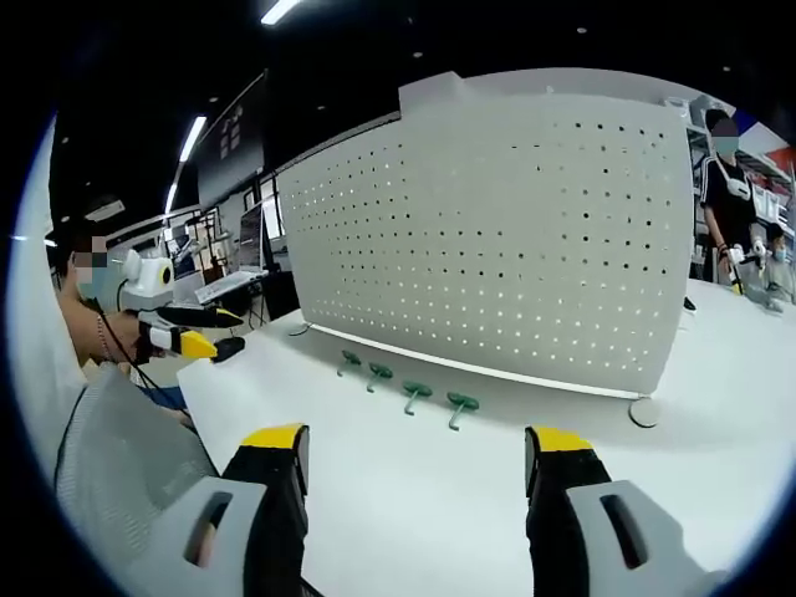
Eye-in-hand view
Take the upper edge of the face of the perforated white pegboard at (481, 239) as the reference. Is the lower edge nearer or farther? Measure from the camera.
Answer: Farther
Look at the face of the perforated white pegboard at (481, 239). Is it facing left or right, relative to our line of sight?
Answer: Left
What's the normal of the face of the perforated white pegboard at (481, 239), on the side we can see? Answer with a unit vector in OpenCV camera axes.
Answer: (-0.58, 0.34, -0.74)
